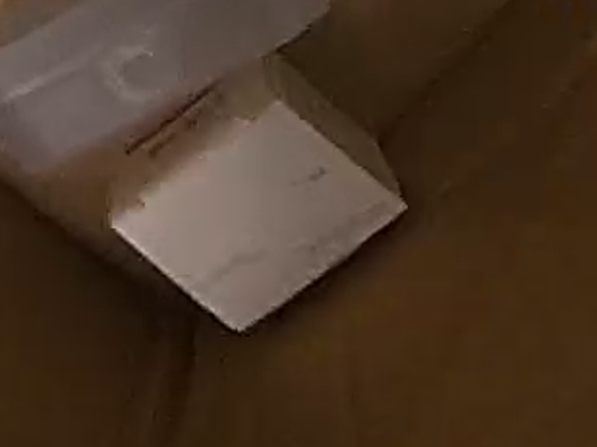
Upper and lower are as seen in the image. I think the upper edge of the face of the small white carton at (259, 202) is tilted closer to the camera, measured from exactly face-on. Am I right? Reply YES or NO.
YES
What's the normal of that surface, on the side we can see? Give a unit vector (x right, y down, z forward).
x=0.01, y=0.35, z=-0.94
